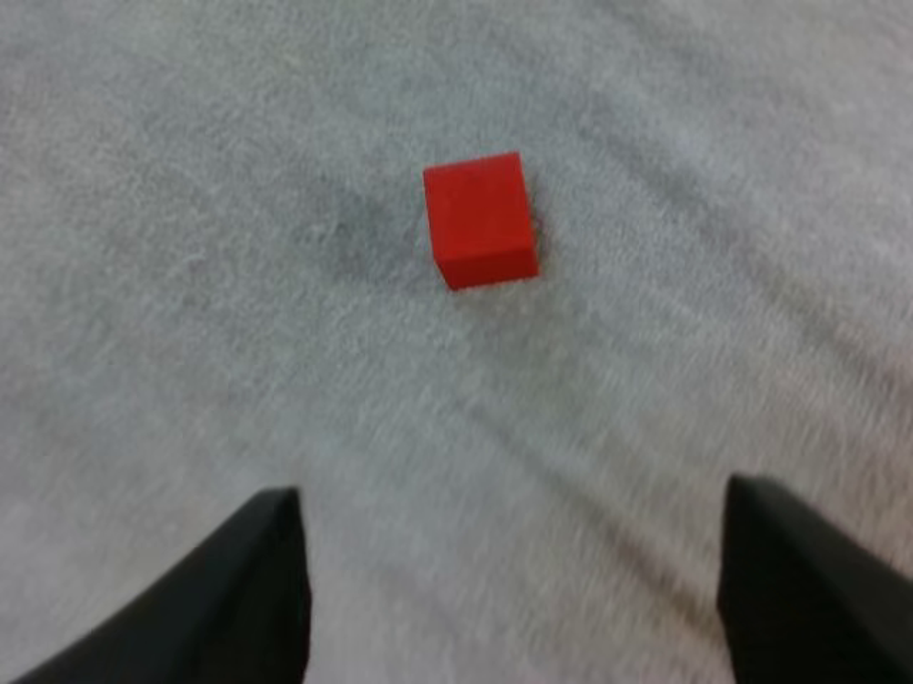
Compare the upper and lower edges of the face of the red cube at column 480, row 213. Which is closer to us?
lower
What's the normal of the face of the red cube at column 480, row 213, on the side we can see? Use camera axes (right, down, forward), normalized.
[-0.14, -0.23, -0.96]
